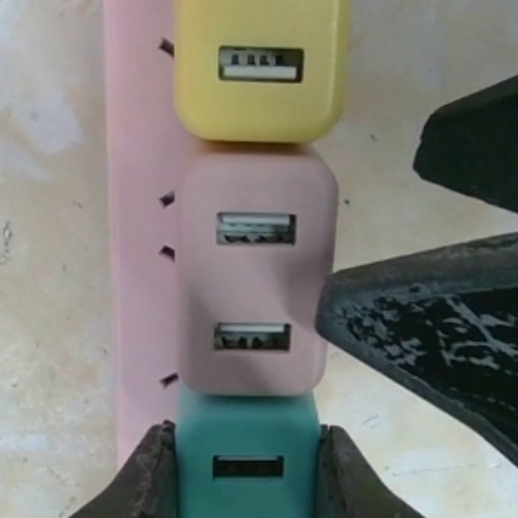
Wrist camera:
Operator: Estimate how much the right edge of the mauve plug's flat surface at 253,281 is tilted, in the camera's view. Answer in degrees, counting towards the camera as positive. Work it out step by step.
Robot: Normal (right, down, forward): (0.05, 0.24, -0.97)
Result: -3
